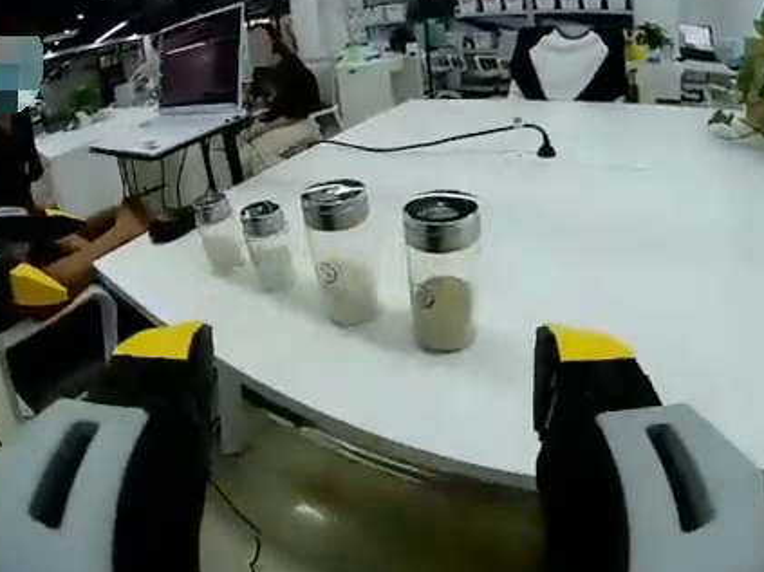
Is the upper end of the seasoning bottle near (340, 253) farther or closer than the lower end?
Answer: closer
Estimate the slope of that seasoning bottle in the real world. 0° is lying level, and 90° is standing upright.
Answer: 88°
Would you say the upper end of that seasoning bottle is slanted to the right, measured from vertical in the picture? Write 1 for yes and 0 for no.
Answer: 0
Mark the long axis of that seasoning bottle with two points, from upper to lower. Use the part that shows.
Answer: (328, 181) and (354, 325)
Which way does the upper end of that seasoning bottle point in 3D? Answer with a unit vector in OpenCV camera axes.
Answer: [-0.11, -0.81, -0.57]
